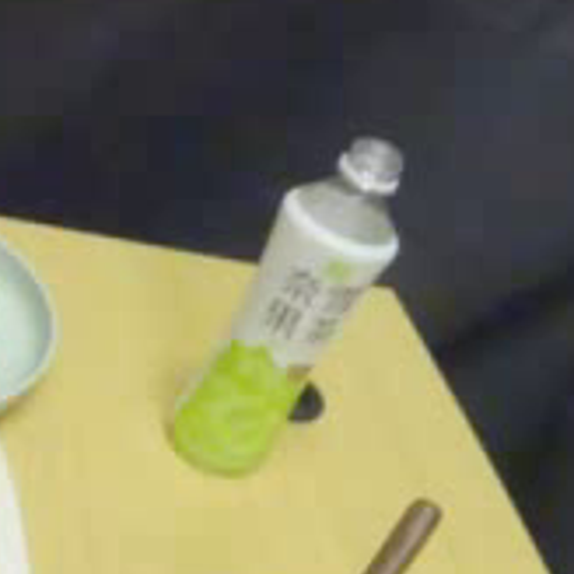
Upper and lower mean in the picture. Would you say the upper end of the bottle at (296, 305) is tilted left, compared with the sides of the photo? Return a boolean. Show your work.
Ends: upper (383, 140); lower (202, 467)
Result: False
